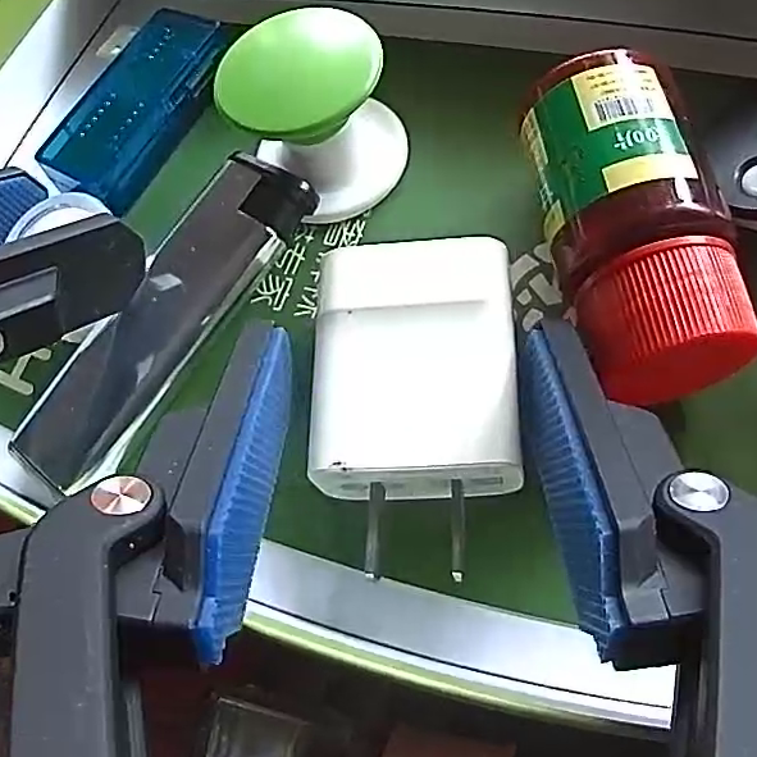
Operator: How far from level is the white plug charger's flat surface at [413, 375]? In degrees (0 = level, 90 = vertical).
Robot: 4 deg
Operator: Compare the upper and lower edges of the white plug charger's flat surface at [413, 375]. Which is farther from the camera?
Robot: The upper edge
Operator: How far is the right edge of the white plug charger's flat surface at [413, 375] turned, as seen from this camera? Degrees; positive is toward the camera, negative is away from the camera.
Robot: 6
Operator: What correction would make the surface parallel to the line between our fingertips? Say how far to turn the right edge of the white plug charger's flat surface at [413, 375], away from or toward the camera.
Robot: Turn it away from the camera by 7 deg
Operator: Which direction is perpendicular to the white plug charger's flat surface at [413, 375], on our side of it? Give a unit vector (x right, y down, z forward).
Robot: (-0.14, -0.34, -0.93)
